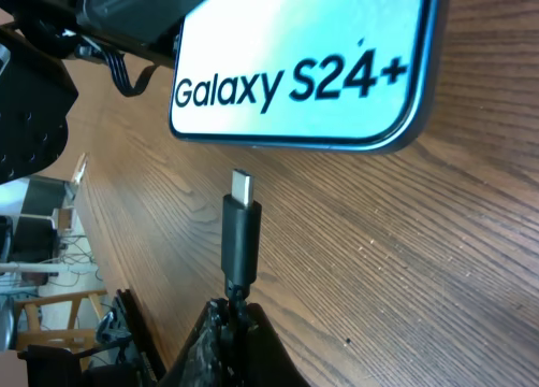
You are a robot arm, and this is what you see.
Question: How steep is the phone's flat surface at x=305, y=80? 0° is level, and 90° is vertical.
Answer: 7 degrees

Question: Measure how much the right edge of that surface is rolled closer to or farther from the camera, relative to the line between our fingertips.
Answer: 43 degrees closer

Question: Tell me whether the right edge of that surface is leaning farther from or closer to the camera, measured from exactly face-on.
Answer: closer

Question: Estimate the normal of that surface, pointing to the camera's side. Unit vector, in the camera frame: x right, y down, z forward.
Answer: x=-0.63, y=-0.06, z=-0.77

